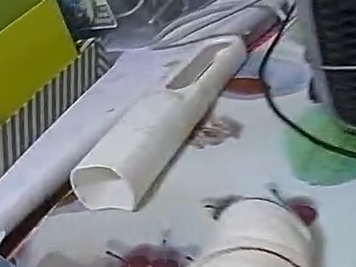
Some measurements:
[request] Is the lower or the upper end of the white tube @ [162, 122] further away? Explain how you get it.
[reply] Ends: upper [239, 39]; lower [89, 209]
Axis, lower to upper (right, down, forward): [0.42, -0.52, 0.74]
Result: Upper.
